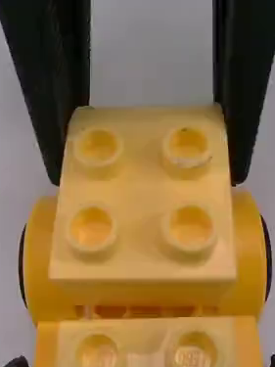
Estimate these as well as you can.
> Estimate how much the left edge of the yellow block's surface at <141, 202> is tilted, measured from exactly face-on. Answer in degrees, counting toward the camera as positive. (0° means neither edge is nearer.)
-4
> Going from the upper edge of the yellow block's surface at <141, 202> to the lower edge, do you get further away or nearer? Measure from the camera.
nearer
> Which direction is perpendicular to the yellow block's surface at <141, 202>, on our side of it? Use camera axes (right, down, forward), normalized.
(-0.07, -0.49, -0.87)
